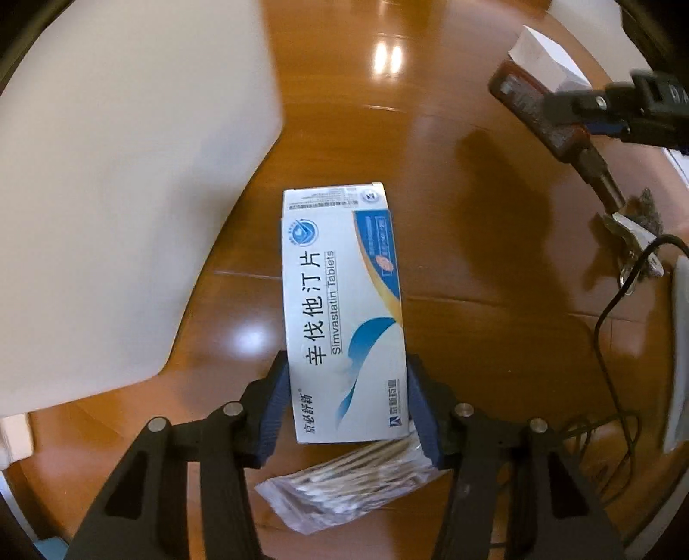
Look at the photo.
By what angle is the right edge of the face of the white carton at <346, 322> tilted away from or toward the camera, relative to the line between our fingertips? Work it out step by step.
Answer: Normal (right, down, forward): (-0.01, -0.19, -0.98)
Line between the fingertips: (1.00, 0.01, 0.01)
Result: 2 degrees toward the camera.
